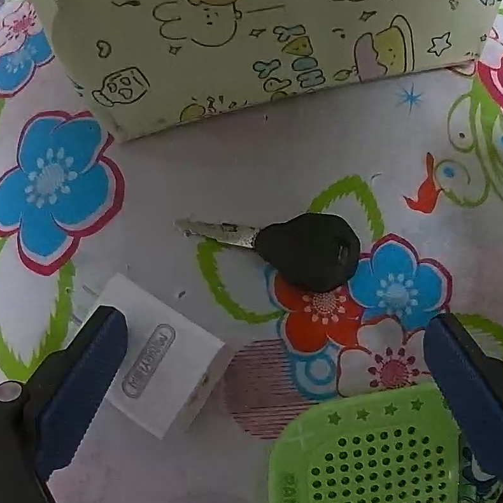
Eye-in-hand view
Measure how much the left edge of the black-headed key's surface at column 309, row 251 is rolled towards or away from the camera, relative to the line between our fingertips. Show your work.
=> Normal (right, down, forward): [-0.11, -0.29, -0.95]
Line between the fingertips: [1.00, 0.01, -0.04]
Result: 4 degrees away
